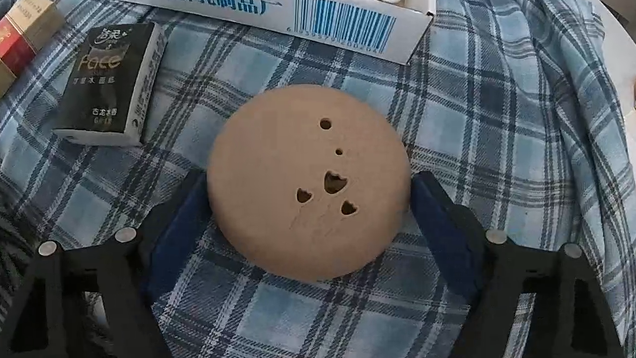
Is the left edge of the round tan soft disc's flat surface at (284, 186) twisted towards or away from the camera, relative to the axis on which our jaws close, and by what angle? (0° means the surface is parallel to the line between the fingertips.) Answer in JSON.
{"direction": "towards", "degrees": 3}

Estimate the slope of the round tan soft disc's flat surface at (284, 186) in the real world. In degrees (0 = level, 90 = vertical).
2°

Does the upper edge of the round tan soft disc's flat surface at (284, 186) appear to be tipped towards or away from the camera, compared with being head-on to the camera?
Away

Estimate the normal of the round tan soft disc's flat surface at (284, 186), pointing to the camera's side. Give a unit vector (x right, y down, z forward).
x=0.09, y=-0.29, z=-0.95

